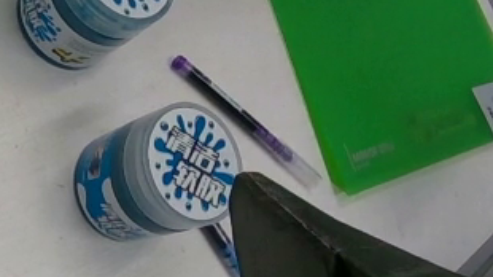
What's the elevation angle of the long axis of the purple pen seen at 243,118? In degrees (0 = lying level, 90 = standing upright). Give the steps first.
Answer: Ends: left 175,57; right 316,183
Axis, right to left (right, down, forward): [-0.65, -0.59, -0.49]
Up: [0.68, -0.24, -0.69]
Result: 2 degrees
